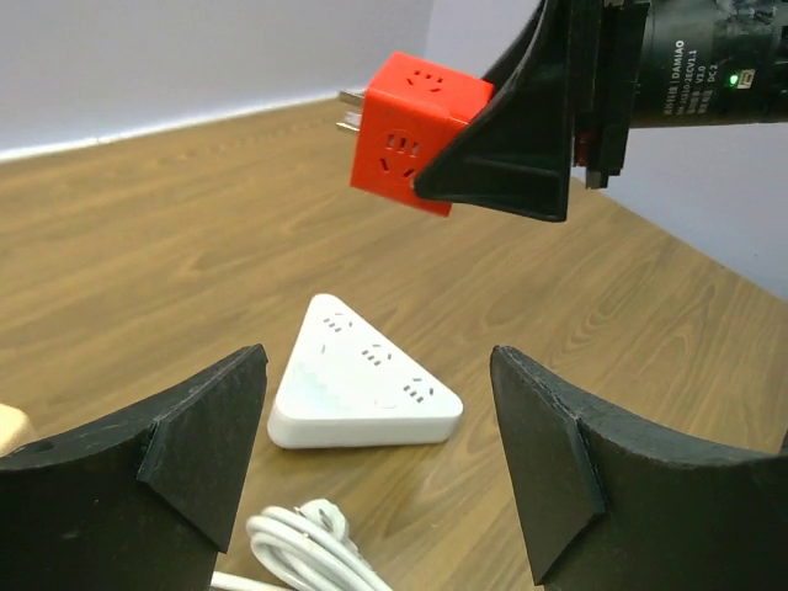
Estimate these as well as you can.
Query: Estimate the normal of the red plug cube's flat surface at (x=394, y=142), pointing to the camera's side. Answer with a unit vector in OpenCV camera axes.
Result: (-0.30, 0.63, -0.71)
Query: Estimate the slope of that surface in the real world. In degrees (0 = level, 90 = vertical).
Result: 89 deg
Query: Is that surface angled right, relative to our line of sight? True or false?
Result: false
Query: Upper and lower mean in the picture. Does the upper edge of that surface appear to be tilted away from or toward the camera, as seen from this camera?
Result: toward
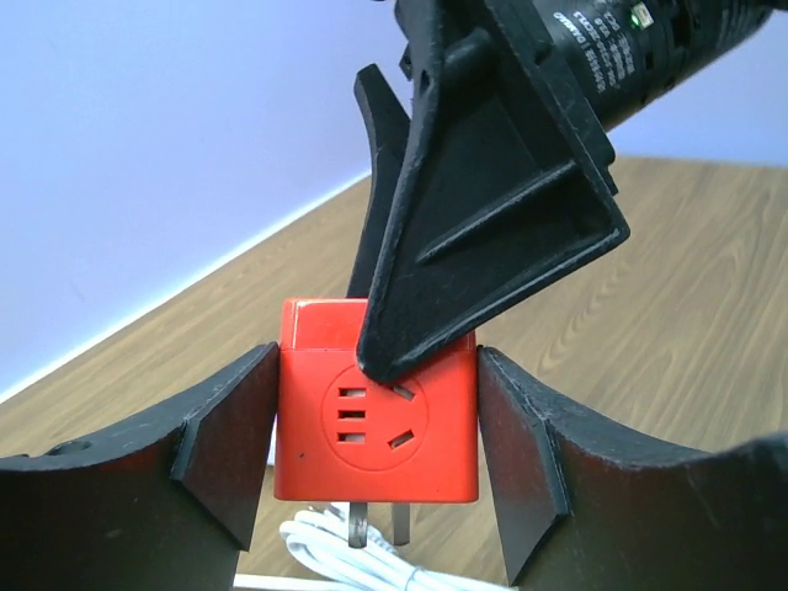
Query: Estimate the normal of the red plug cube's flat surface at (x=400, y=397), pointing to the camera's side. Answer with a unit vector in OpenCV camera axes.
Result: (-0.03, -0.20, -0.98)
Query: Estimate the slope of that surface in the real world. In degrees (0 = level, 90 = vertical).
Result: 45 deg
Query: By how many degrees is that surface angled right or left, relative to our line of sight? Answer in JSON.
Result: {"direction": "left", "degrees": 1}
